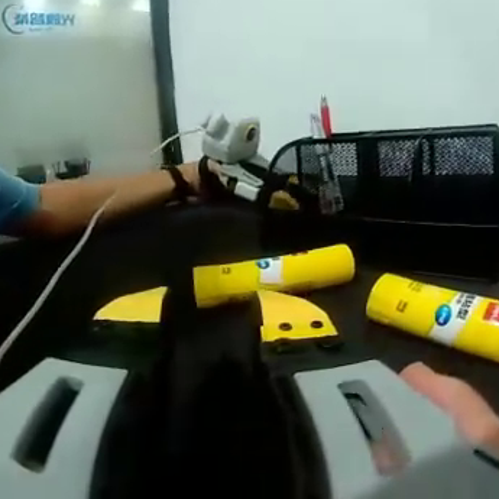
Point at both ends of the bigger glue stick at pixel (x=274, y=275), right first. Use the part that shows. (x=354, y=260) and (x=194, y=284)
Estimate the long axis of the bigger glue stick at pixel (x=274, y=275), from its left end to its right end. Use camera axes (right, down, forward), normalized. (0.99, -0.11, 0.12)
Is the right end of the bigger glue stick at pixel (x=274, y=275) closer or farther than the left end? Farther
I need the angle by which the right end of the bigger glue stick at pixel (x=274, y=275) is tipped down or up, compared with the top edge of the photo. 9° up
